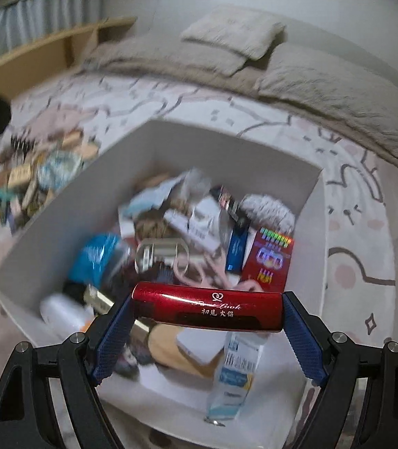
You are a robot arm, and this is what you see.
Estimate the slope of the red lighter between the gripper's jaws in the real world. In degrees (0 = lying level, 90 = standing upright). 4°
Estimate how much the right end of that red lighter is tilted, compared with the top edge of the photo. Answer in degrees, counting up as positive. -6
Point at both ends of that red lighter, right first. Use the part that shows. (284, 315) and (130, 297)
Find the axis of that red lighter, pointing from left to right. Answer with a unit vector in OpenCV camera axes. [0.99, 0.10, -0.09]
